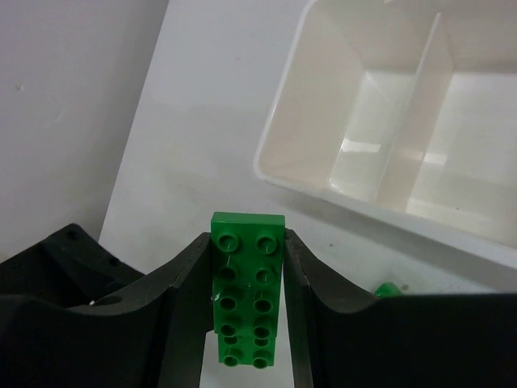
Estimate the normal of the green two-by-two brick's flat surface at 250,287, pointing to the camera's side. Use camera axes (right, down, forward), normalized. x=-0.04, y=0.33, z=-0.94
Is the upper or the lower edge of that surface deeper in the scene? Lower
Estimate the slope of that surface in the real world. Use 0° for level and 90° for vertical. 48 deg
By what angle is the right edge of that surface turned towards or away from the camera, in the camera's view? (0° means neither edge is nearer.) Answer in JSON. {"direction": "towards", "degrees": 4}
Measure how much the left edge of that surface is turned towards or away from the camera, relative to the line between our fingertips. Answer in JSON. {"direction": "away", "degrees": 2}
